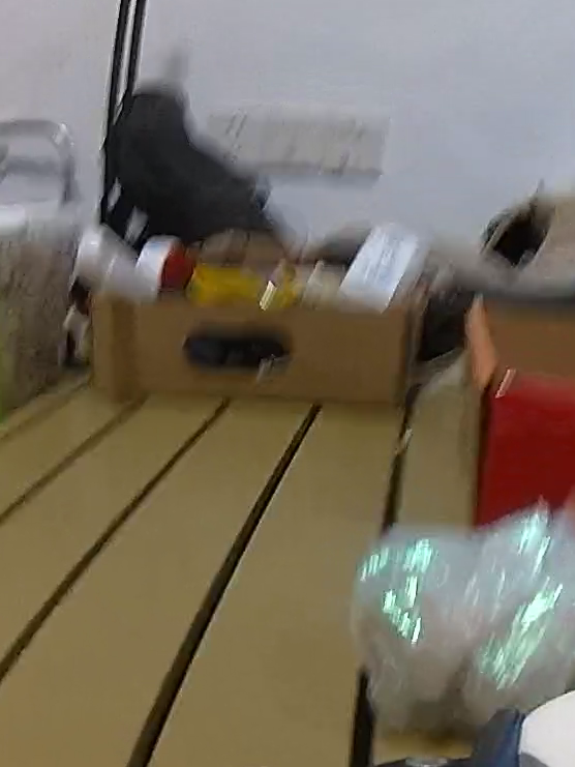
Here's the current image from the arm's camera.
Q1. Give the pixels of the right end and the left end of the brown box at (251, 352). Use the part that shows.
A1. (413, 358) and (90, 352)

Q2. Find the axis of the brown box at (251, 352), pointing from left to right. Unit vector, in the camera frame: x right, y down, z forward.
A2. (0.98, 0.05, -0.20)

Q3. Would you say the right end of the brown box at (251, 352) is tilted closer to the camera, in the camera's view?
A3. Yes

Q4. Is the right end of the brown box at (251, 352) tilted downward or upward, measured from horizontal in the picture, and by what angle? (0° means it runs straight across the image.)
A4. Down by 1°

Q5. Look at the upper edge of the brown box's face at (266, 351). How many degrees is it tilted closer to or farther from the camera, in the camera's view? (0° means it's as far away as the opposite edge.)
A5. Closer by 12°

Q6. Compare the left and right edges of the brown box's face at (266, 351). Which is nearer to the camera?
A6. Right

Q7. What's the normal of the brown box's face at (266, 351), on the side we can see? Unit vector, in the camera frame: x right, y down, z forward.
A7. (-0.20, 0.24, -0.95)

